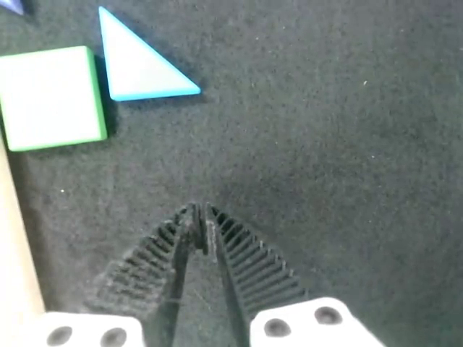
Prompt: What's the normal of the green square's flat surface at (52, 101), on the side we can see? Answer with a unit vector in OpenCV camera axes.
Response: x=0.07, y=0.09, z=-0.99

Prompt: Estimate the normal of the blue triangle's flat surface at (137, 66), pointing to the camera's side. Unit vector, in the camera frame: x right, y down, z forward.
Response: x=0.08, y=0.10, z=-0.99

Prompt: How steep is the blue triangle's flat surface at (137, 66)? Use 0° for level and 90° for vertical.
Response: 2°

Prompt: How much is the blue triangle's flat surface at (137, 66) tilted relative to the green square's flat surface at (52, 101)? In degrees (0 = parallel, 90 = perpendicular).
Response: 1°

